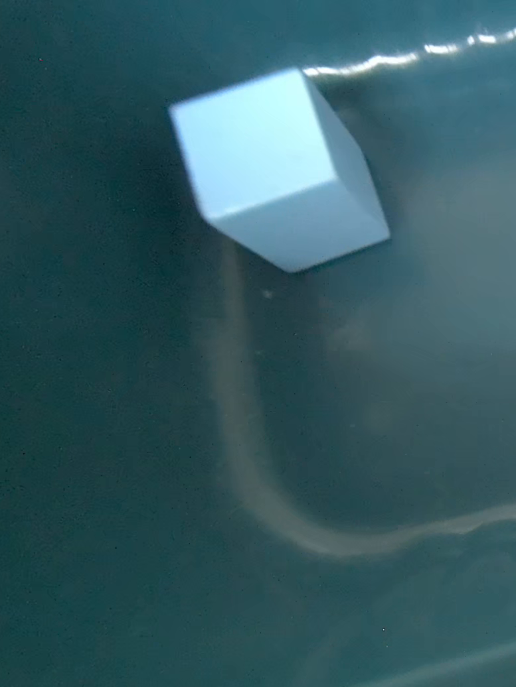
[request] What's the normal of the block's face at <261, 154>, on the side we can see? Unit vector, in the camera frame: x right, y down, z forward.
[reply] x=-0.58, y=-0.23, z=-0.78
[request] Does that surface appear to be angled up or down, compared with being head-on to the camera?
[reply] up
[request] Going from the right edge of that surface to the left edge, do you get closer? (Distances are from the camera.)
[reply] no
